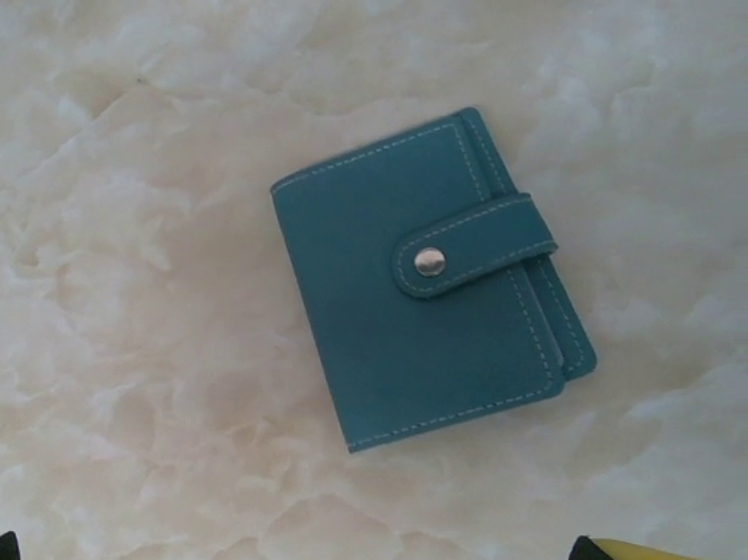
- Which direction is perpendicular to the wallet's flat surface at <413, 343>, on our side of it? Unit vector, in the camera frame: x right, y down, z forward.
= (-0.18, -0.33, -0.93)
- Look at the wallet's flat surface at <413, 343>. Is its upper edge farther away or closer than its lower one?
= farther away
